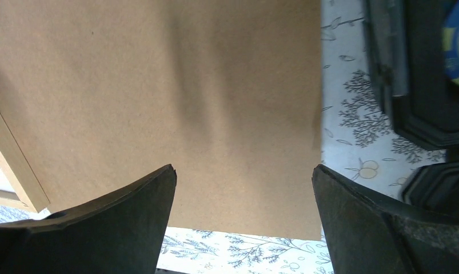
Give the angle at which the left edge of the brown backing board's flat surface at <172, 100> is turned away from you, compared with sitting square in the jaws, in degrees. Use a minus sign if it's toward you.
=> 13
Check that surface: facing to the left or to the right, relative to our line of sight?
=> To the left
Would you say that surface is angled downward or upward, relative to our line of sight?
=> Downward
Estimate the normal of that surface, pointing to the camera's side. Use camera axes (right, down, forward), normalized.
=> x=-0.28, y=0.48, z=-0.83
